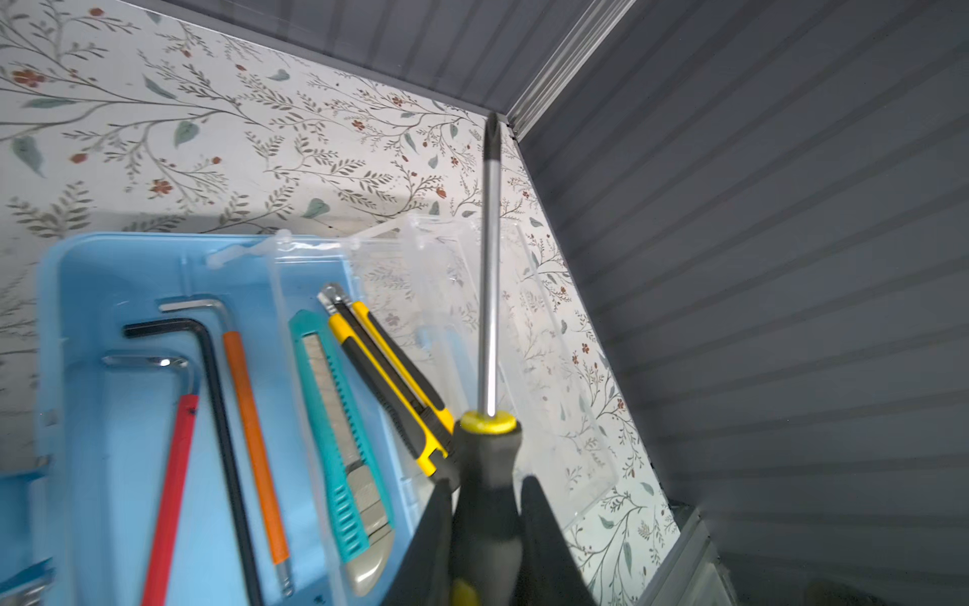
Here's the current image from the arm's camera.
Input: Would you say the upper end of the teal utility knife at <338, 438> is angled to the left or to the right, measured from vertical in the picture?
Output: to the left
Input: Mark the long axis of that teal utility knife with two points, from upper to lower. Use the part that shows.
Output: <302, 309> and <380, 584>
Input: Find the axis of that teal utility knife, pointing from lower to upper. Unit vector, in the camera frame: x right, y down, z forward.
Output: [-0.40, -0.88, 0.26]
